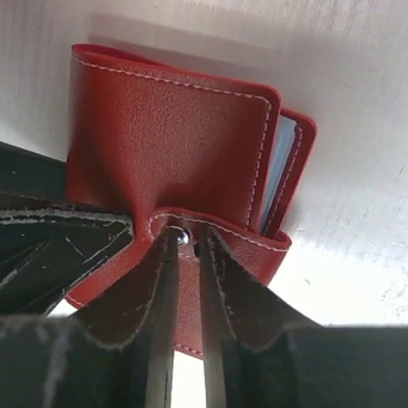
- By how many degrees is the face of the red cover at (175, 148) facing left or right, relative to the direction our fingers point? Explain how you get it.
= Normal (right, down, forward): (-0.30, 0.43, -0.85)
Fingers: (-0.01, -0.81, 0.59)
Result: Left by 21°
